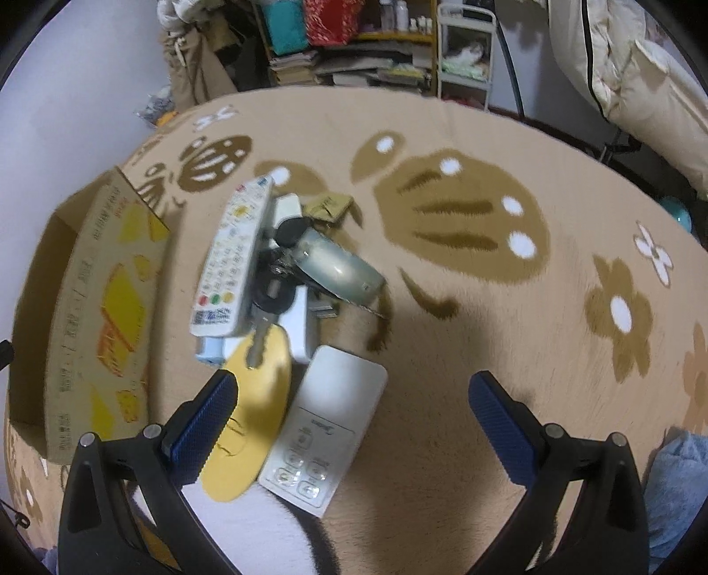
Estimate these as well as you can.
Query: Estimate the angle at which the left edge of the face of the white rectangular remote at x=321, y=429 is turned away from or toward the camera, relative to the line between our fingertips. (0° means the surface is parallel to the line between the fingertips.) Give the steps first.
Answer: Normal (right, down, forward): [-0.17, -0.46, -0.87]
Line between the fingertips: [1.00, 0.00, 0.01]
Result: away from the camera by 10 degrees
